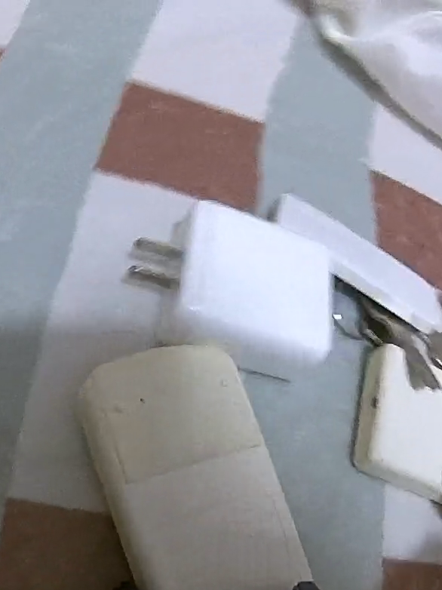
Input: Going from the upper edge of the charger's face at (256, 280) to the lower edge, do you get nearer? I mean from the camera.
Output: yes
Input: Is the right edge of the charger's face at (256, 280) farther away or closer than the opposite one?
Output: farther away
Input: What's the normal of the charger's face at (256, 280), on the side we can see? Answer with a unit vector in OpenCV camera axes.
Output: x=0.39, y=-0.48, z=-0.78
